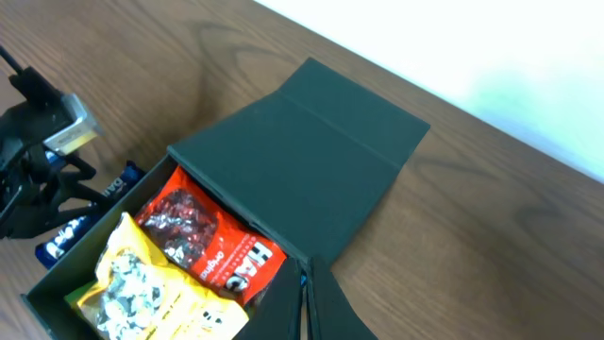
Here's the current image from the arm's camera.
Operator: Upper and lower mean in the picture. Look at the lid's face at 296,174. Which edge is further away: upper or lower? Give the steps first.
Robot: Normal (right, down, forward): [0.23, -0.67, -0.70]
Result: The upper edge.
